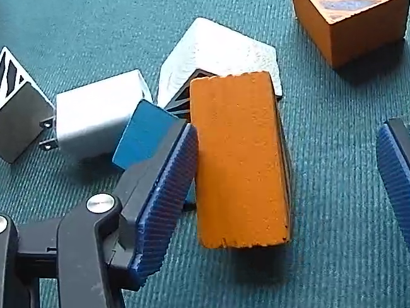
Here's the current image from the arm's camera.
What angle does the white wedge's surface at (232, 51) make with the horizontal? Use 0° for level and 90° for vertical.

44 deg

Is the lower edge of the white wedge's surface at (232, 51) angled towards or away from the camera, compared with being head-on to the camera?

Towards

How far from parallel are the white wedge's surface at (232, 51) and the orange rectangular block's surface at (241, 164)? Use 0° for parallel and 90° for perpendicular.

48 deg

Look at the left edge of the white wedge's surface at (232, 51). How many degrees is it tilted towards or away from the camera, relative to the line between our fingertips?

Towards by 37 deg

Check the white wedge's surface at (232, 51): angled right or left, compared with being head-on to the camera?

Right

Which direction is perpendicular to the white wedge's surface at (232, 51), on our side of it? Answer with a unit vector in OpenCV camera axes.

x=0.46, y=-0.38, z=-0.80

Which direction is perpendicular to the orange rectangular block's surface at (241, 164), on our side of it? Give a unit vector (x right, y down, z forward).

x=-0.31, y=-0.14, z=-0.94

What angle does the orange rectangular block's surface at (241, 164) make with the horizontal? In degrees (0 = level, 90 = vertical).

17 deg

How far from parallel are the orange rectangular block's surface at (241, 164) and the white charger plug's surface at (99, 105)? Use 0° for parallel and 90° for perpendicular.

16 deg

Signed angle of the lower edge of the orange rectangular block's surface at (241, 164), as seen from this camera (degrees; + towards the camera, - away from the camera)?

7

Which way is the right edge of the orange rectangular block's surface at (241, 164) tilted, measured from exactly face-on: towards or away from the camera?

Towards

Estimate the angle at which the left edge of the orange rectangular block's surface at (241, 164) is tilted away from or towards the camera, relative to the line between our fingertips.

Away by 6 deg

